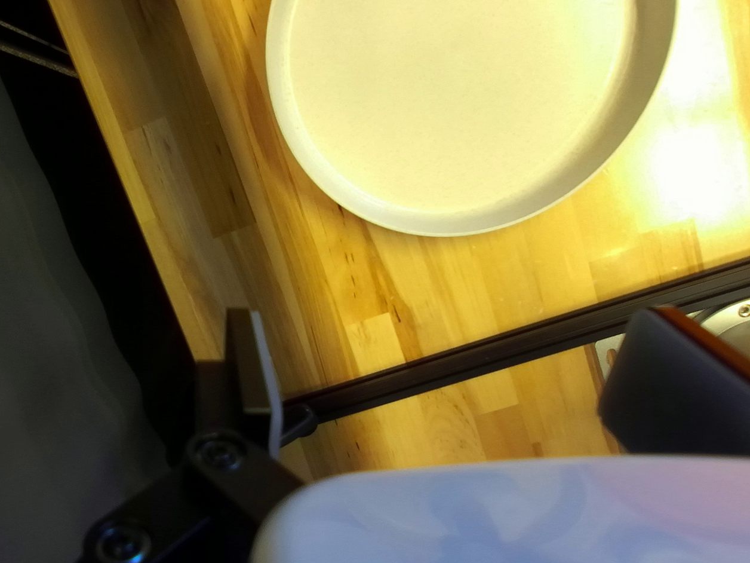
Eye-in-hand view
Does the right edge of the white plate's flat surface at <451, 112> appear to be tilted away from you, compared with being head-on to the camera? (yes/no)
Yes.

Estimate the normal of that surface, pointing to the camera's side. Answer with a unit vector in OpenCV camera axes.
[0.15, 0.18, -0.97]

